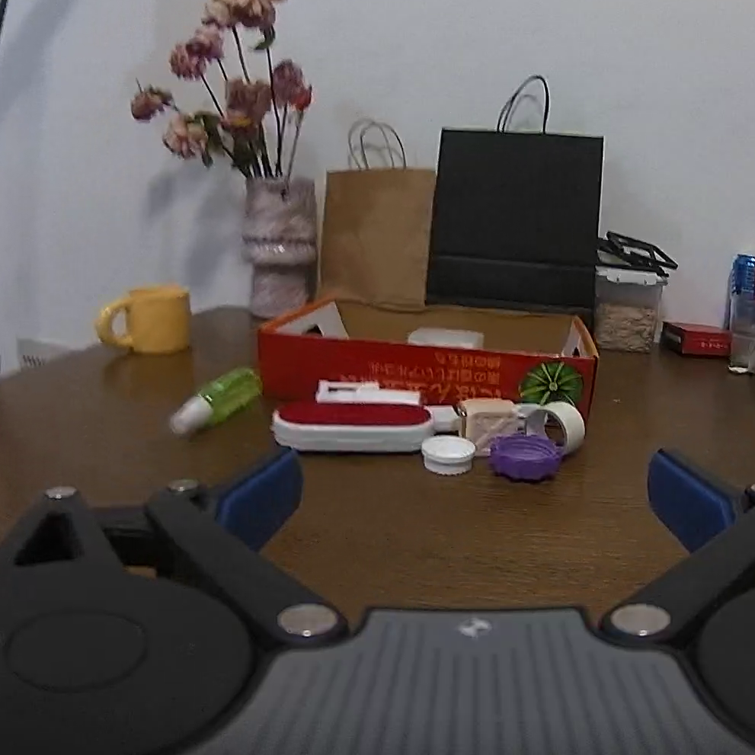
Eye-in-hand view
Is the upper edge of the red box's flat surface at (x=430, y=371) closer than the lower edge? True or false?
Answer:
True.
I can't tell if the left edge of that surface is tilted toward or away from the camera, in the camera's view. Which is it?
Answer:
Away.
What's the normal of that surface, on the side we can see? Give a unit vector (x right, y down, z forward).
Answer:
x=-0.25, y=0.29, z=-0.92
